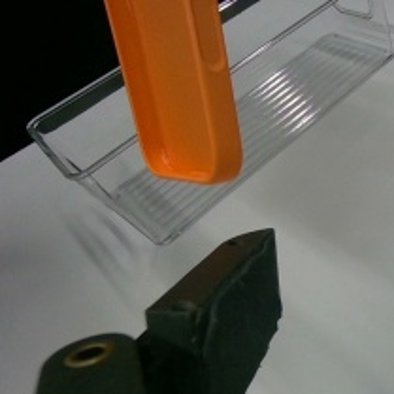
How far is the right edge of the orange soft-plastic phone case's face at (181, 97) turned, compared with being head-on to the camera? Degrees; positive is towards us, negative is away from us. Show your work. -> Normal (right, down, forward): x=-0.81, y=0.25, z=-0.52
Result: 57
